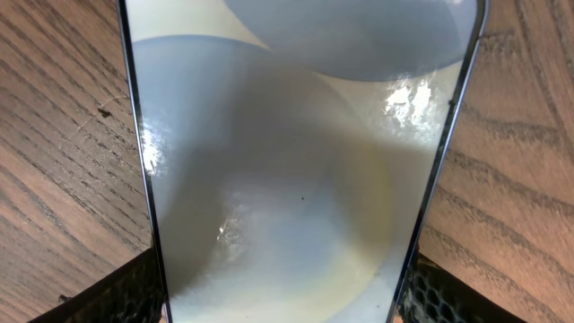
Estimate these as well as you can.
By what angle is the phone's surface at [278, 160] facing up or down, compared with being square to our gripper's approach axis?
up by 4 degrees
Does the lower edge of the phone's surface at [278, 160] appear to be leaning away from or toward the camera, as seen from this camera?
away
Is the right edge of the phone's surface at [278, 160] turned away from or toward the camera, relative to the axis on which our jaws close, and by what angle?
toward by 1 degree
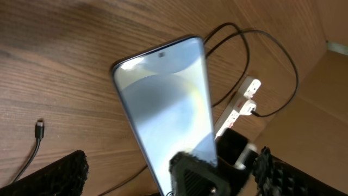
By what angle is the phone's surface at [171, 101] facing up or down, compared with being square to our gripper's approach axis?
up by 2 degrees
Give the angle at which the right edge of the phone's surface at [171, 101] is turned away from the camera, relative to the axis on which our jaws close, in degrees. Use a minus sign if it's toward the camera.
30
